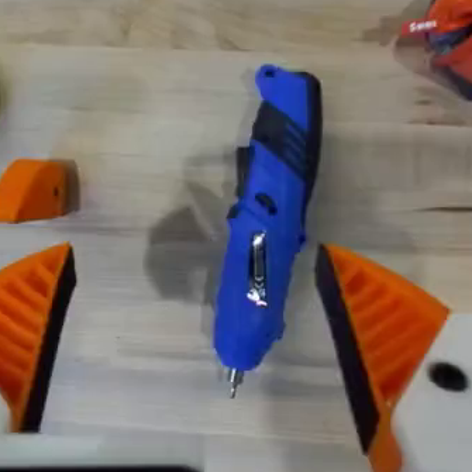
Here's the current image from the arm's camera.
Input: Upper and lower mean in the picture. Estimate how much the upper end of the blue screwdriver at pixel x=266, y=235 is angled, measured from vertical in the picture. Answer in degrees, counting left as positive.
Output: -12
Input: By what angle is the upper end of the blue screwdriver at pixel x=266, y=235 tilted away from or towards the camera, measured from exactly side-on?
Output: 1° towards the camera
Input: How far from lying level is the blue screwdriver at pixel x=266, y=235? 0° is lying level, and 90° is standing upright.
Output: 3°
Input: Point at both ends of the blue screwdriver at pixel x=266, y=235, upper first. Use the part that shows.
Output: x=302, y=69 and x=230, y=396
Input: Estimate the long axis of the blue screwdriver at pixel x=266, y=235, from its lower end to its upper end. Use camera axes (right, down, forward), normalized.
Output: [0.21, -0.98, -0.03]
